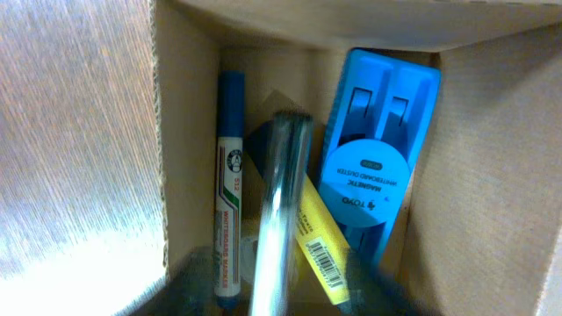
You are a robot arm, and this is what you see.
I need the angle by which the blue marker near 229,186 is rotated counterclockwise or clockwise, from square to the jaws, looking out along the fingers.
1 degree clockwise

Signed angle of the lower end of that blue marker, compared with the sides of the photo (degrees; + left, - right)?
2

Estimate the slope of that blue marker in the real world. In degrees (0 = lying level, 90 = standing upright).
14 degrees

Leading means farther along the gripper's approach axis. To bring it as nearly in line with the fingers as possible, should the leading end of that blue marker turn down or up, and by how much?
turn it 65 degrees down

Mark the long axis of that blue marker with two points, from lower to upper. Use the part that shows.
226,309 and 232,71

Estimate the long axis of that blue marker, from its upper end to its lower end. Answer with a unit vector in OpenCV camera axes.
[-0.03, 1.00, -0.01]

